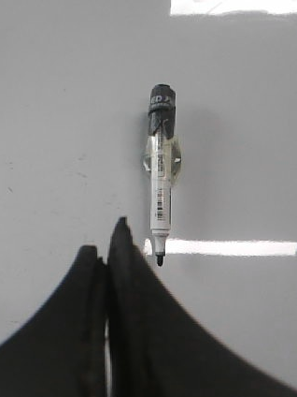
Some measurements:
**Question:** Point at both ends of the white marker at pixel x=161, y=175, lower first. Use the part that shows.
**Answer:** x=160, y=265 and x=162, y=84

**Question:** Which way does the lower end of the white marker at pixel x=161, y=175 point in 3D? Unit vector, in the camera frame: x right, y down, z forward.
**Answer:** x=-0.02, y=0.99, z=-0.10

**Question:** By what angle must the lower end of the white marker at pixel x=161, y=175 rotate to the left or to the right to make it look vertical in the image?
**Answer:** turn it 1 degree right

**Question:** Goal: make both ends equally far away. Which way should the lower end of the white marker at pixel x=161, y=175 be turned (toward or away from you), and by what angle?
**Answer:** turn it 9 degrees away from me

